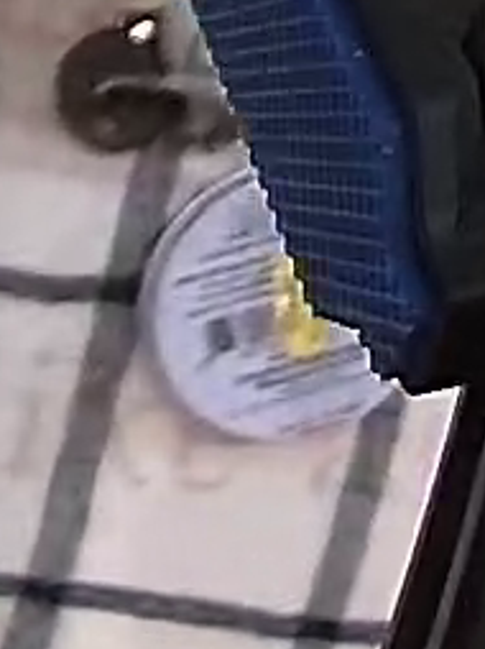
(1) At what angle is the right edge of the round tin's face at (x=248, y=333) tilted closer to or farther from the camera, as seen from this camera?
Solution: Farther from the camera by 13°.
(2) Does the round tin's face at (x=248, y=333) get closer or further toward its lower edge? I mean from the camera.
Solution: Further.
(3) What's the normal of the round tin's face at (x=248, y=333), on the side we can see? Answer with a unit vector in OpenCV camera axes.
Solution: [0.22, 0.16, -0.96]
